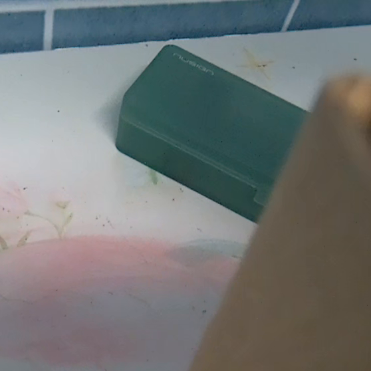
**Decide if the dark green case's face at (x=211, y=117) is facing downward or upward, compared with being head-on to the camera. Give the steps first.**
Normal (right, down, forward): x=0.28, y=-0.73, z=-0.62
Result: up

